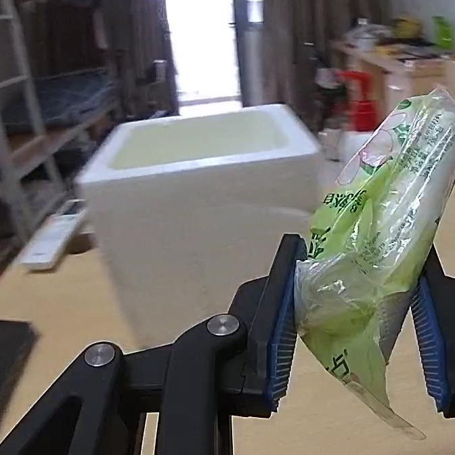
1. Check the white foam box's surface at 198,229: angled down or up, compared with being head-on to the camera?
down
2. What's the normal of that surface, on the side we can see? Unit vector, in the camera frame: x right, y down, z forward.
[0.04, 0.47, -0.88]
